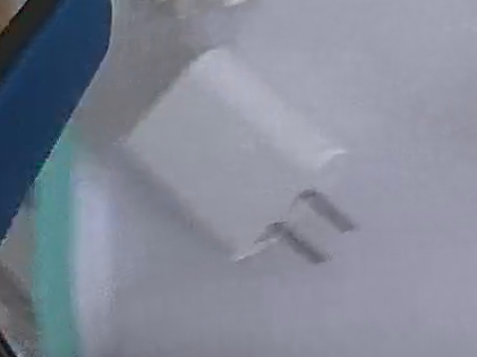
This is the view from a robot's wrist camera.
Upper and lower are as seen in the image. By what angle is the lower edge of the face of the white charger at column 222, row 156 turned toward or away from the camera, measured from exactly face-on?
Away from the camera by 2°.
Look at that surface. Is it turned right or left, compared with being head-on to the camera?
Left.
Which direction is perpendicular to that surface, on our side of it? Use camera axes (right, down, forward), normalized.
x=-0.29, y=0.06, z=-0.95
